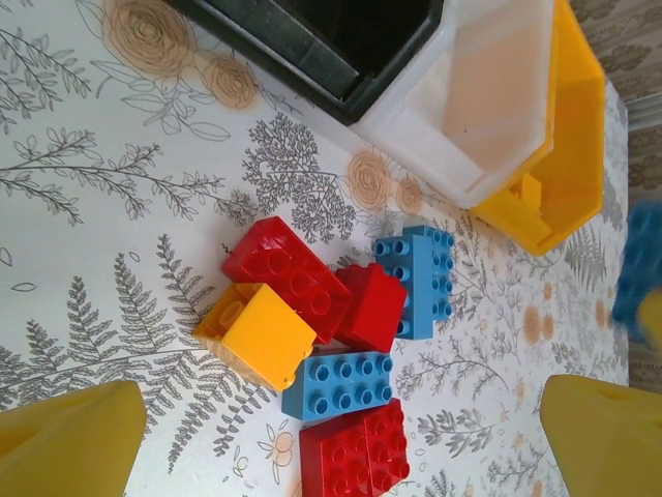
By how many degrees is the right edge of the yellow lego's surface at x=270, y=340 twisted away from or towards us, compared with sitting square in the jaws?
Away from us by 41 degrees.

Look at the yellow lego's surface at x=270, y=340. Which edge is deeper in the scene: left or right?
The right edge.

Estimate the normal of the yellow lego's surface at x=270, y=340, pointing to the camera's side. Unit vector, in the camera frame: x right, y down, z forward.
(0.64, -0.08, -0.76)

